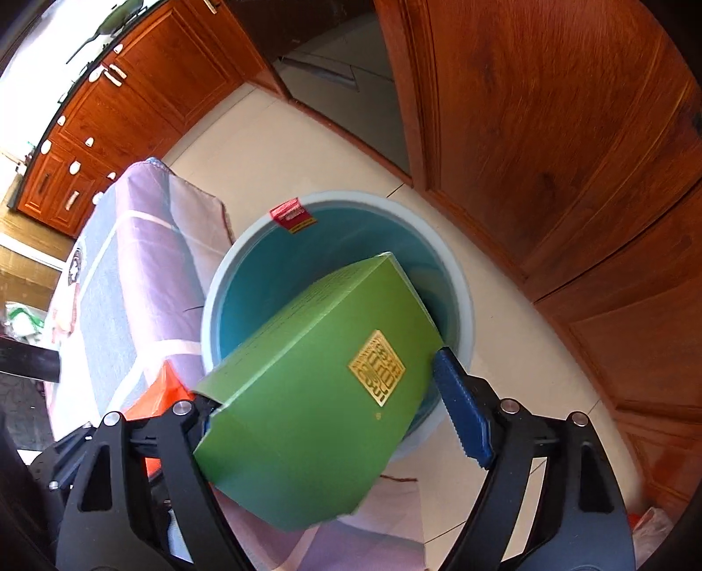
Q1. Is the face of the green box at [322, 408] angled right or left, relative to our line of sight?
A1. right

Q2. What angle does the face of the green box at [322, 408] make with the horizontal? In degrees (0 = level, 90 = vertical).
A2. 53°

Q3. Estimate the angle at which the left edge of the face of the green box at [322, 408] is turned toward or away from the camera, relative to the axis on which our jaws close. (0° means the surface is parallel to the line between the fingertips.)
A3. 37° toward

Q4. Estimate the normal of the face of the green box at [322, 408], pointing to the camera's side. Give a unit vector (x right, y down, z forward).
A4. (0.62, -0.23, -0.75)

